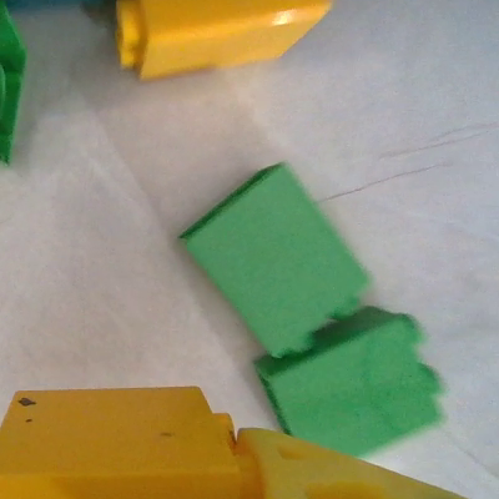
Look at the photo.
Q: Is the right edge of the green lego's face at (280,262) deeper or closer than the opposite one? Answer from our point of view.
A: deeper
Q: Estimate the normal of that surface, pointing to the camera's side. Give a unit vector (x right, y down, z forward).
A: (0.27, 0.06, -0.96)
